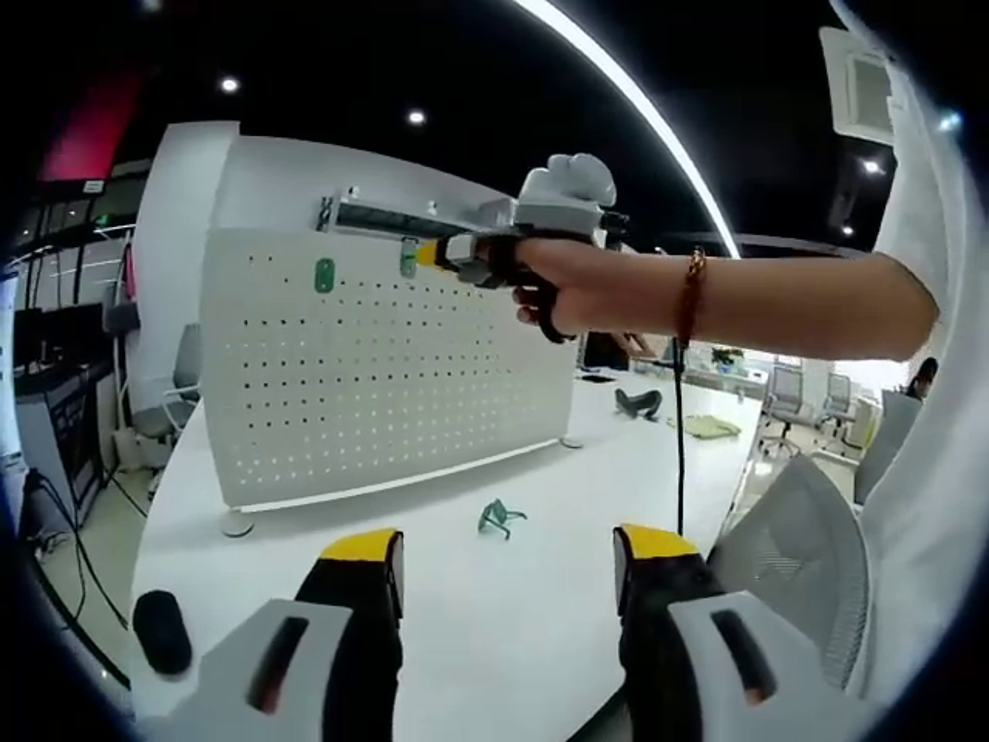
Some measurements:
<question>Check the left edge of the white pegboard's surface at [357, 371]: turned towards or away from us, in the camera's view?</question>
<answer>Towards us</answer>
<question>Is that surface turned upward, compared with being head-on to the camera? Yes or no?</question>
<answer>No</answer>
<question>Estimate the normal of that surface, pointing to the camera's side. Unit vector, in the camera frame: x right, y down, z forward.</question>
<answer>x=0.65, y=0.18, z=-0.74</answer>
